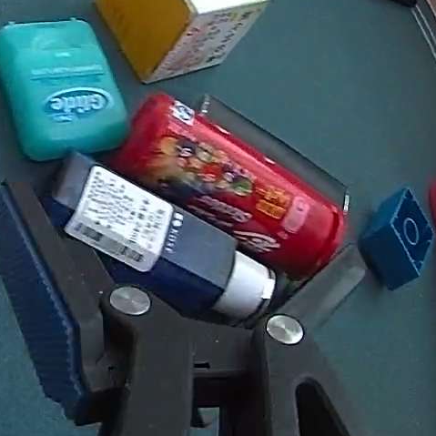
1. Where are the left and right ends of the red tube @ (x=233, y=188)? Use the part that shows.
(x=129, y=122) and (x=332, y=256)
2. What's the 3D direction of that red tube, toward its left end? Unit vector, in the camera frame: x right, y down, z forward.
(-0.77, -0.47, -0.43)
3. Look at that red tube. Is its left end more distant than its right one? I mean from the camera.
no
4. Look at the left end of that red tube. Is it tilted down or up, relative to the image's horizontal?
up
